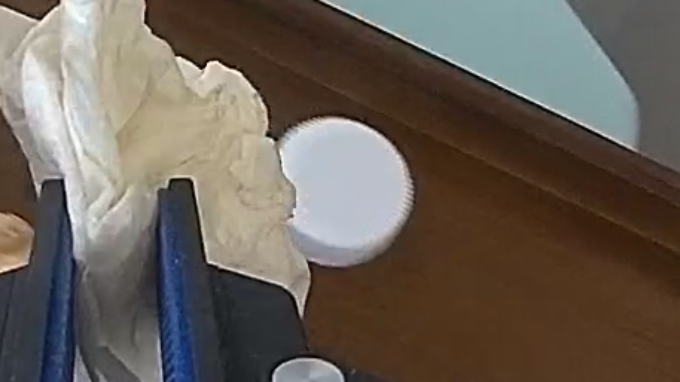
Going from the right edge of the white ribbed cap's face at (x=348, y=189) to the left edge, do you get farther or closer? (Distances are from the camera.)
Closer
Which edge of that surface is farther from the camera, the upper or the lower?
Upper
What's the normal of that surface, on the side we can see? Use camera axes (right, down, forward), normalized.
(0.23, -0.38, -0.89)
